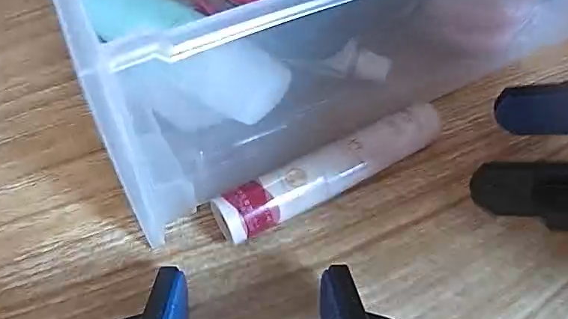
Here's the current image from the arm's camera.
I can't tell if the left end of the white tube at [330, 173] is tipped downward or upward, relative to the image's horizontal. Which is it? down
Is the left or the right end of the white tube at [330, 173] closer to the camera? left
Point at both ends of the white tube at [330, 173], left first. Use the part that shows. [220, 230] and [439, 114]
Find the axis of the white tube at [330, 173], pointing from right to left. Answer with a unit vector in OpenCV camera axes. [-0.83, 0.41, -0.38]
